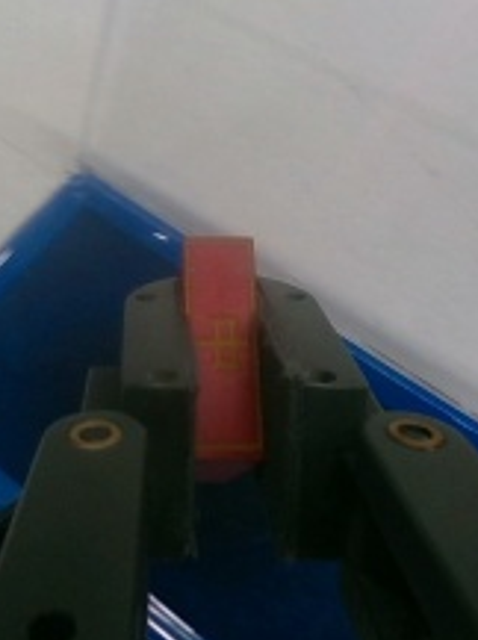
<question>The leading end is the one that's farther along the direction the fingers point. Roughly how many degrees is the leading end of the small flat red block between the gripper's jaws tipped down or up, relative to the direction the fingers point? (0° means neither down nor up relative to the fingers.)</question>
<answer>45° up</answer>
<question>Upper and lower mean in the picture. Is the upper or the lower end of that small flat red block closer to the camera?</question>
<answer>the lower end</answer>
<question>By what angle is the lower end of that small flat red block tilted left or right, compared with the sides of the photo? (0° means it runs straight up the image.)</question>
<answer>3° right</answer>
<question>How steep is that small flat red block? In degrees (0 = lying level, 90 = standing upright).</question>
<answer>1°</answer>
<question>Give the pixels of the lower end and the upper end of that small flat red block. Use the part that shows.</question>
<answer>(232,476) and (217,235)</answer>
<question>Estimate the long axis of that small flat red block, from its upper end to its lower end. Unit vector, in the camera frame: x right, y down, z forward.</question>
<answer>x=0.06, y=0.91, z=-0.42</answer>
